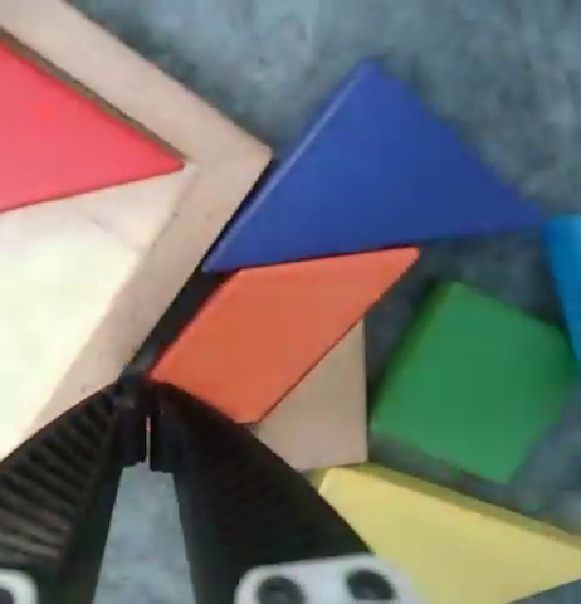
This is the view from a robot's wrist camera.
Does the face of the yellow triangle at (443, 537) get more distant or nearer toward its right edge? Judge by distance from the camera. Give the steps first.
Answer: Normal (right, down, forward): x=0.11, y=0.26, z=-0.96
Result: More distant.
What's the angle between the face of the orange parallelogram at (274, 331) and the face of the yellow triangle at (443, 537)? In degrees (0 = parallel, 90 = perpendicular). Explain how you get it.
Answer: Normal (right, down, forward): x=0.14, y=0.38, z=-0.91
Other normal: x=0.11, y=0.26, z=-0.96
Result: 8°.
